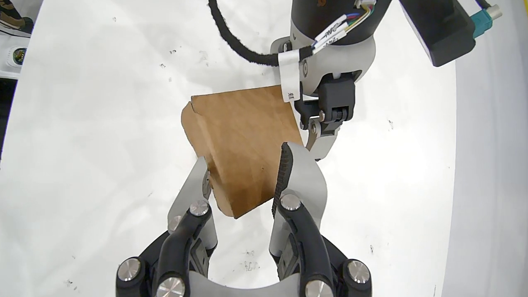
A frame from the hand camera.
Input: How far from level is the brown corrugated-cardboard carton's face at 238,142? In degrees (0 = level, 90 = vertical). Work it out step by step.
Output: Normal (right, down, forward): [0.49, -0.06, -0.87]
Up: [0.23, -0.10, -0.97]
Result: 16°
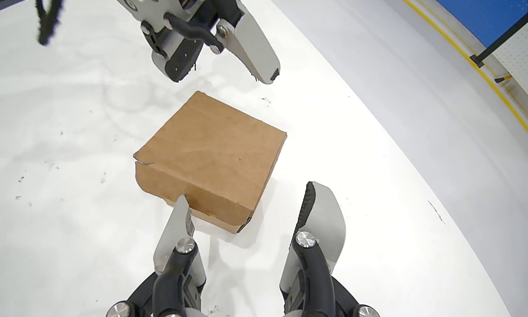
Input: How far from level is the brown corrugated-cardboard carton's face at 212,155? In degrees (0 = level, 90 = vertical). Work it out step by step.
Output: Normal (right, down, forward): [0.23, -0.63, -0.74]
Up: [0.17, -0.46, -0.87]
Result: 13°
